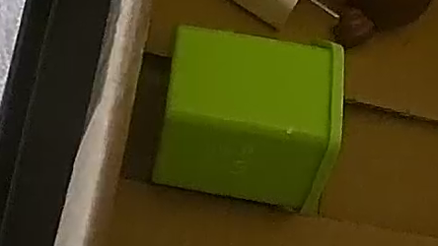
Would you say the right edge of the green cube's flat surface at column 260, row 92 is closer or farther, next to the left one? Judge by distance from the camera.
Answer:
Farther
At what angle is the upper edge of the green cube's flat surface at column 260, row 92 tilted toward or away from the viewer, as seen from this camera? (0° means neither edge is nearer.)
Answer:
Away by 24°
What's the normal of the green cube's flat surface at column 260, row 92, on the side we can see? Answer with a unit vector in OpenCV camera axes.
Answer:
x=0.16, y=-0.36, z=-0.92
